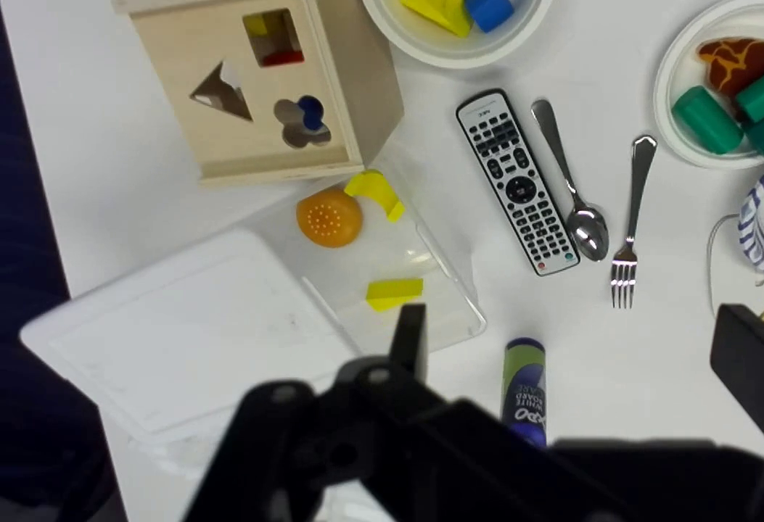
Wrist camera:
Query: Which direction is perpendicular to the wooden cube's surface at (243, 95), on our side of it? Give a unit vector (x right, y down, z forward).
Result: x=-0.25, y=0.58, z=-0.77
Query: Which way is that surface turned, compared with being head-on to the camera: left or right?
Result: left
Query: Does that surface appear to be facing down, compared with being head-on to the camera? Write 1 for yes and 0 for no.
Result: 1
